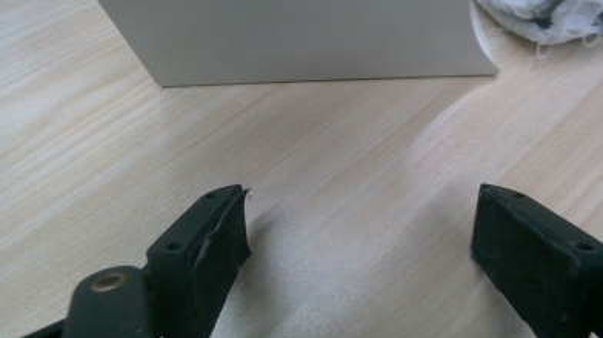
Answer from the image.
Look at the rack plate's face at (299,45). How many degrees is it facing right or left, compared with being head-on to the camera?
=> 2° left
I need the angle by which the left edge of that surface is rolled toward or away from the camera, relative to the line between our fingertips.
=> 1° toward the camera
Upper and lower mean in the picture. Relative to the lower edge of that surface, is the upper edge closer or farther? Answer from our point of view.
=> closer
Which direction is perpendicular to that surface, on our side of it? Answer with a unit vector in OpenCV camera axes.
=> x=-0.01, y=0.90, z=-0.44
